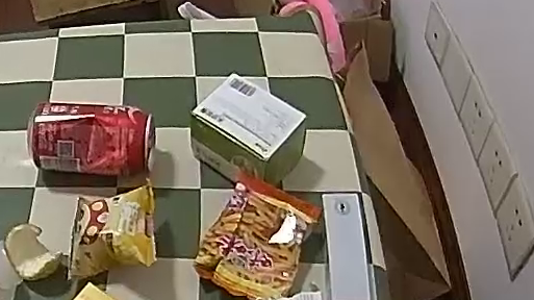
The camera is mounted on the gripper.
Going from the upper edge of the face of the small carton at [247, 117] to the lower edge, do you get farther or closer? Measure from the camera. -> Closer
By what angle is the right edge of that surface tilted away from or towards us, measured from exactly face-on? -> Away from us by 5°
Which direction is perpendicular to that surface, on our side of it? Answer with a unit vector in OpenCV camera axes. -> x=0.09, y=-0.66, z=-0.74
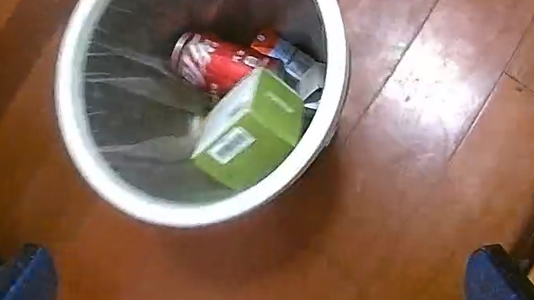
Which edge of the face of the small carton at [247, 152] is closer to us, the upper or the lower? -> The upper edge
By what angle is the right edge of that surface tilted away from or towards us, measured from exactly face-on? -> Towards us by 19°
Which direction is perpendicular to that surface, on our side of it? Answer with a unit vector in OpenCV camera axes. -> x=-0.29, y=0.20, z=-0.94
